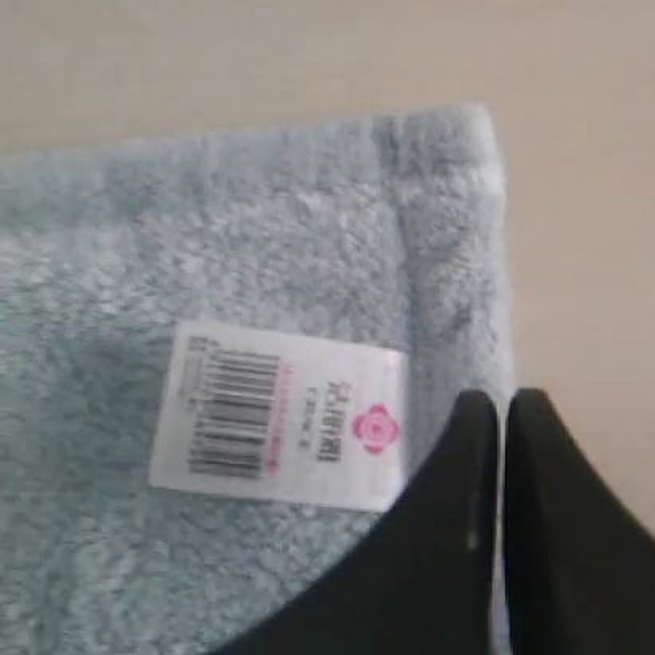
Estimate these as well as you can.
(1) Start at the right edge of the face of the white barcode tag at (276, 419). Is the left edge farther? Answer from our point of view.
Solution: yes
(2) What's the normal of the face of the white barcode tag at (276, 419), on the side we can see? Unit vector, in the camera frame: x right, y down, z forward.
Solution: (-0.24, -0.19, -0.95)
